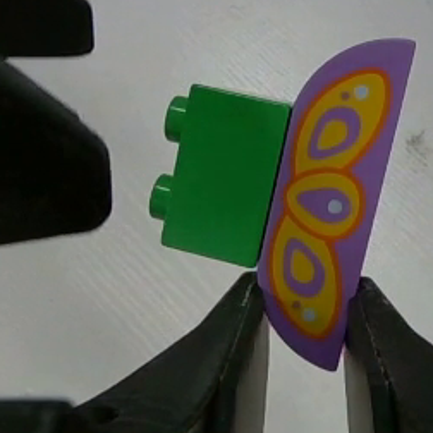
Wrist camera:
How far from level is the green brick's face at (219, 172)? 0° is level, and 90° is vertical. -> 23 deg
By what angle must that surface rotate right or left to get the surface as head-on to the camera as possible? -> turn it 16 deg right
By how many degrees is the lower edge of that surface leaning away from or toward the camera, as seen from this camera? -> 5 deg away
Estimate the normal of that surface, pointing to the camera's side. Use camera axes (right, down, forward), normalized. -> (-0.28, 0.15, -0.95)
